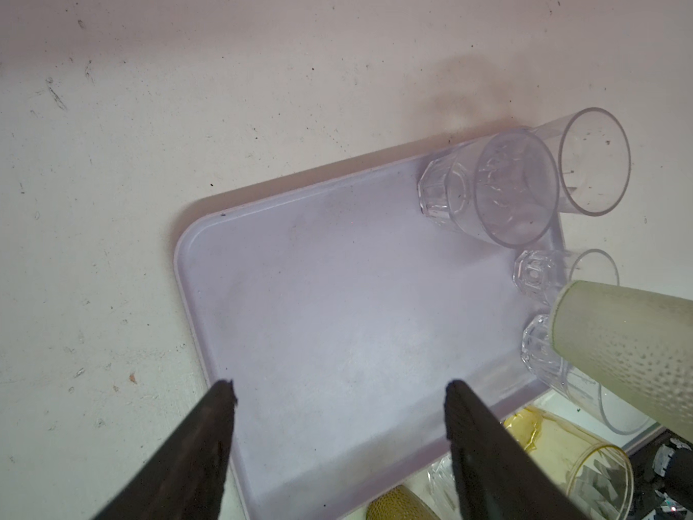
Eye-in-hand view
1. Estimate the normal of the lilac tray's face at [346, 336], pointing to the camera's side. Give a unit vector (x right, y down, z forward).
[0.34, 0.15, -0.93]
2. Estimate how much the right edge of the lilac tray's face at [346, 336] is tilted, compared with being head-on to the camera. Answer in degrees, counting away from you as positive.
21
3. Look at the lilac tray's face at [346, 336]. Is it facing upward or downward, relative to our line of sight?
down
